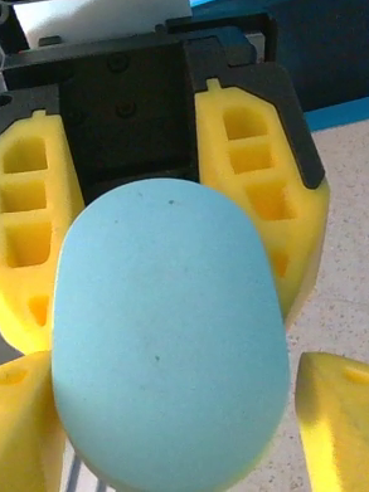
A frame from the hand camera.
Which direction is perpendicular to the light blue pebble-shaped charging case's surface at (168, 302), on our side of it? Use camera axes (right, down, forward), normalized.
(0.01, -0.50, -0.87)

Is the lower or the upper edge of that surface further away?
Upper

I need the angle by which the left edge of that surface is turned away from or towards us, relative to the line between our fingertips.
Towards by 1°

